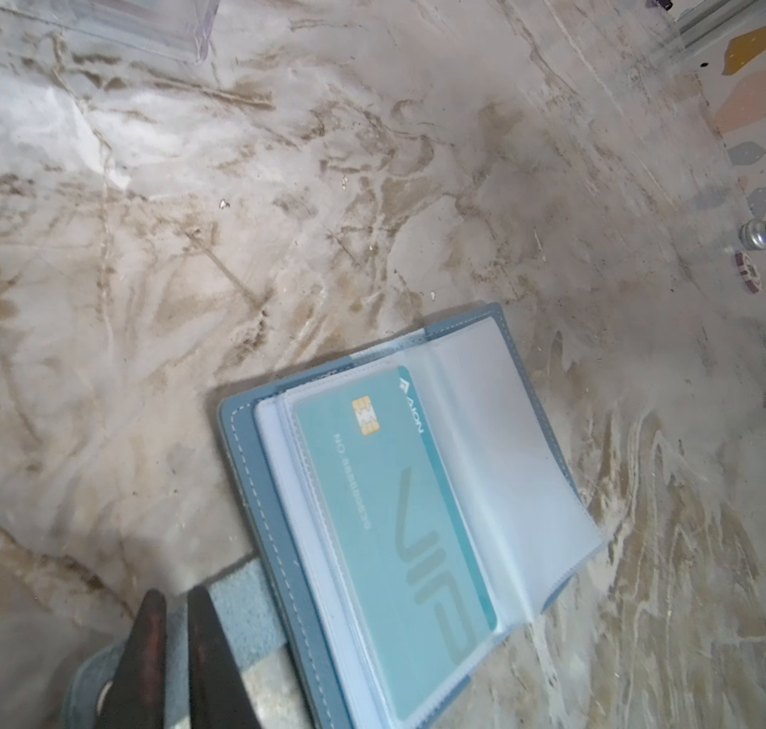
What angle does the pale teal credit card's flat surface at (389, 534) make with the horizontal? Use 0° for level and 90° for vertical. 1°.
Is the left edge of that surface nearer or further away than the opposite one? Nearer.
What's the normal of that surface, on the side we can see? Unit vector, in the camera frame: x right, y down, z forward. [0.75, -0.25, -0.61]
